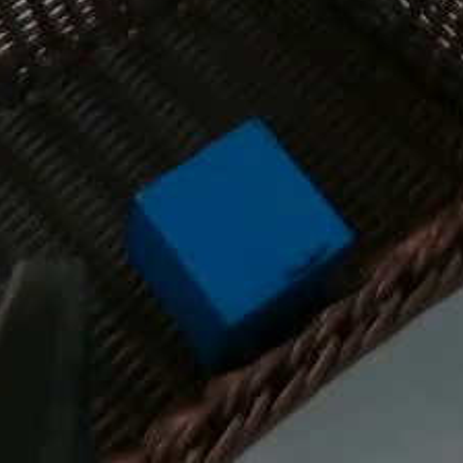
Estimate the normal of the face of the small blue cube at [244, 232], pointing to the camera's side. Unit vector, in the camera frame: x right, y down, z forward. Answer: (0.13, -0.39, -0.91)
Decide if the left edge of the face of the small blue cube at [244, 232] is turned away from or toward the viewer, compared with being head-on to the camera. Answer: toward the viewer
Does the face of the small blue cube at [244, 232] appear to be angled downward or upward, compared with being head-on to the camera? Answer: upward
